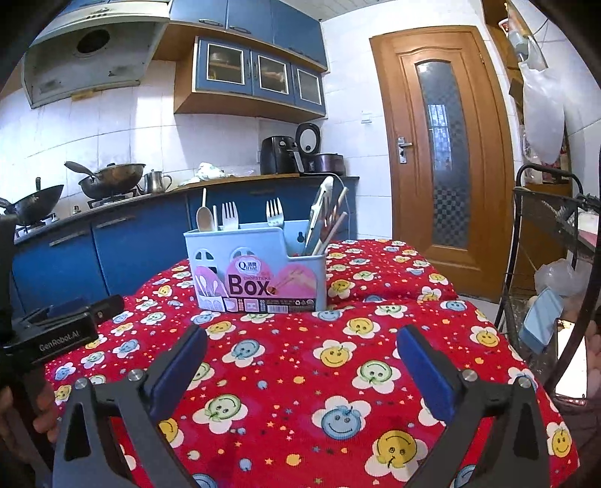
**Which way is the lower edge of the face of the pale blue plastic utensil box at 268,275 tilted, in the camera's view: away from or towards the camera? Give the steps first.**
Normal (right, down, forward): (-0.05, 0.20, -0.98)
Result: Away from the camera

